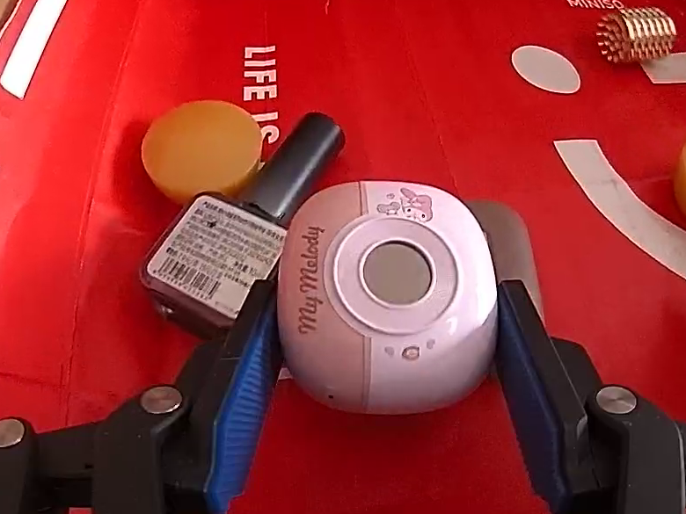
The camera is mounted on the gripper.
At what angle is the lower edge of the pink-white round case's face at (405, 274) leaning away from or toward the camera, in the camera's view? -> Toward by 26°.
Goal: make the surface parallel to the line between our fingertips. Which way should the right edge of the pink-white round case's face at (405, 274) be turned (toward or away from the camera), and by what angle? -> Turn it toward the camera by 5°.
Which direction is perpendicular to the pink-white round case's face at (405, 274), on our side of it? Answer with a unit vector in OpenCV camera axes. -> (0.03, -0.46, -0.89)
